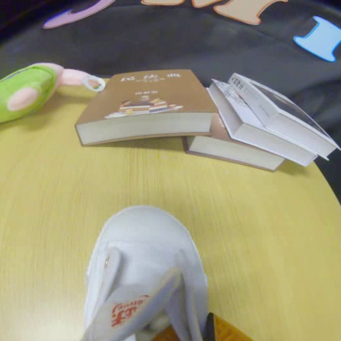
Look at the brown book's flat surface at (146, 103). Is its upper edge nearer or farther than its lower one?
farther
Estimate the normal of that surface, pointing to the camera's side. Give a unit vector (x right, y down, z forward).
[0.00, -0.70, -0.71]
